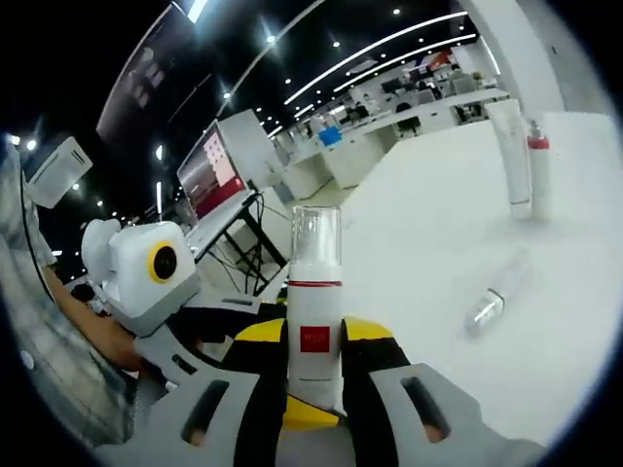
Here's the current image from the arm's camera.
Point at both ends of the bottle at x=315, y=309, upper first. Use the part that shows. x=316, y=207 and x=313, y=409
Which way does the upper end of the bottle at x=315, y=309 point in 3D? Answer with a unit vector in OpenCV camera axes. [0.01, -0.99, 0.17]
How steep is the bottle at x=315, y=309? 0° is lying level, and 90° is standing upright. 45 deg
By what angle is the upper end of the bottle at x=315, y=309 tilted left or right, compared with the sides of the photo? right by 1 deg
